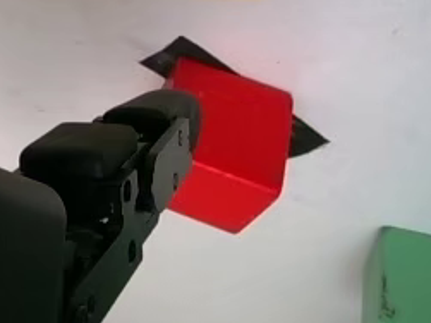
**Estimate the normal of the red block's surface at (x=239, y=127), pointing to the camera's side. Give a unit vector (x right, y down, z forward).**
x=0.33, y=-0.44, z=-0.84

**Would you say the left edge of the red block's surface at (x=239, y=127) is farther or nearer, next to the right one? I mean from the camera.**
Nearer.

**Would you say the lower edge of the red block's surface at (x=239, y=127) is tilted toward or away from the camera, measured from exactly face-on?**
Toward.

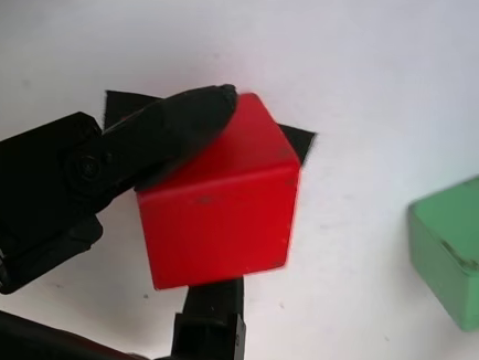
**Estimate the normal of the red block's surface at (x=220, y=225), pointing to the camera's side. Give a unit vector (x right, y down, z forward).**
x=0.29, y=0.58, z=-0.76

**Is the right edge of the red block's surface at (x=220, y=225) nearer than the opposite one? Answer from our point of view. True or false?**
False.

